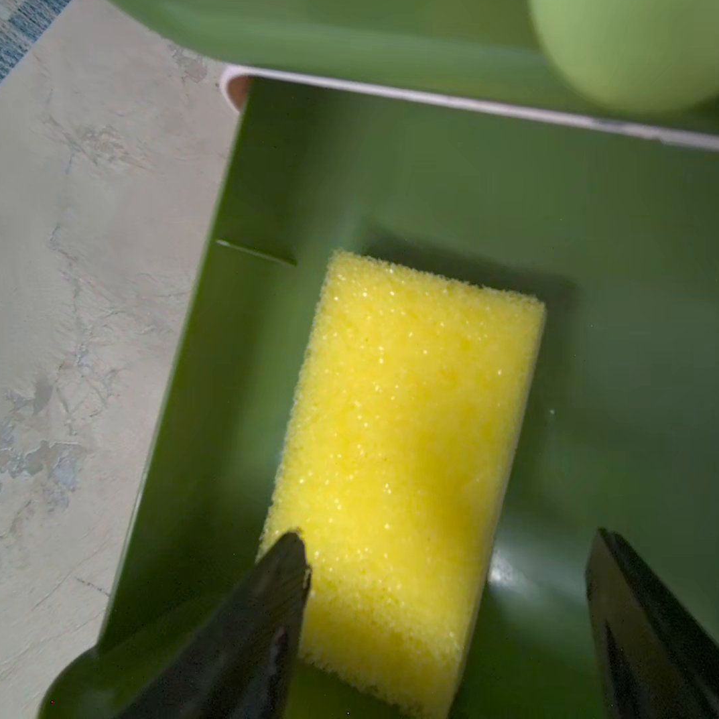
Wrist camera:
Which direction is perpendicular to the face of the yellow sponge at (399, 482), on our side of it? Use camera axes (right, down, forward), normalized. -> (-0.38, 0.01, -0.92)
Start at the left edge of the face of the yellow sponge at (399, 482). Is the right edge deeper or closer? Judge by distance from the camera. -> Closer
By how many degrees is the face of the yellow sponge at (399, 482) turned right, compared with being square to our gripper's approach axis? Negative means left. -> -13
